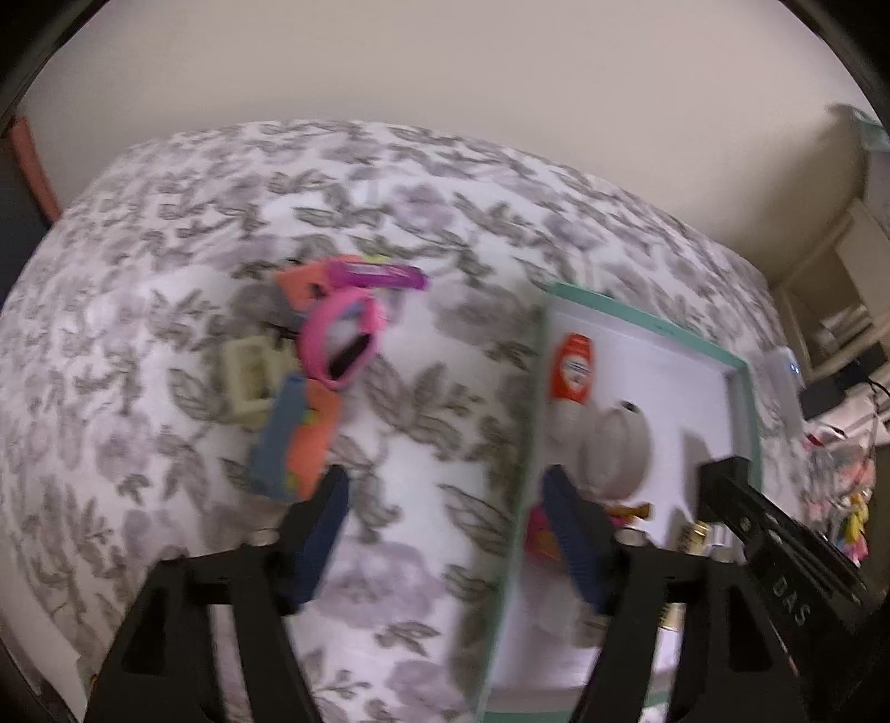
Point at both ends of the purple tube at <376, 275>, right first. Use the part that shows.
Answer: <427, 278> and <325, 274>
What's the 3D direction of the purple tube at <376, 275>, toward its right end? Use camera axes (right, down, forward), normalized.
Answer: [0.66, -0.12, 0.75]
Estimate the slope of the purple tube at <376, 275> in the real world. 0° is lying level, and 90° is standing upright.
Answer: 31 degrees
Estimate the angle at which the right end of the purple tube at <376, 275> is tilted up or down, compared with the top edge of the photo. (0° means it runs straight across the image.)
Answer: down by 3 degrees
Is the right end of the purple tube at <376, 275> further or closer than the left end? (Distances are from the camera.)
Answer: further
